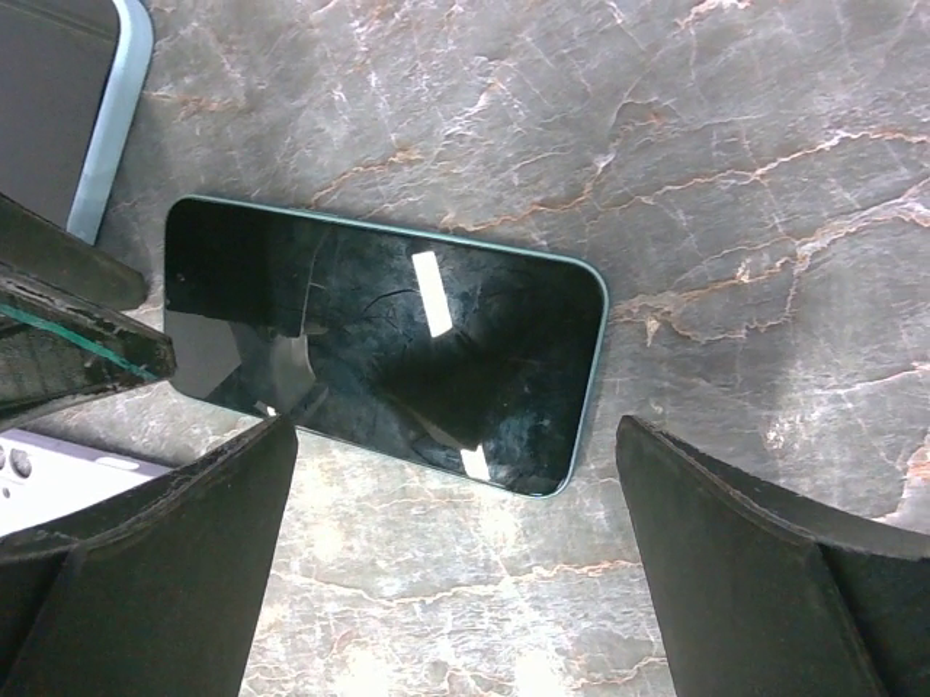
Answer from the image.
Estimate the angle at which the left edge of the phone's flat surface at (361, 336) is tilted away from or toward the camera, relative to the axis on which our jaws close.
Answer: 19° away from the camera
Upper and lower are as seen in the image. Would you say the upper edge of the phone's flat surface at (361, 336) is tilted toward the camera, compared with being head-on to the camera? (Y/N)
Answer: Y
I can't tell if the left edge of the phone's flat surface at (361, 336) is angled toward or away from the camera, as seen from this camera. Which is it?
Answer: away from the camera
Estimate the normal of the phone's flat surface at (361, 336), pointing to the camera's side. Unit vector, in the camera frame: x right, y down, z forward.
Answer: x=-0.32, y=0.21, z=-0.92
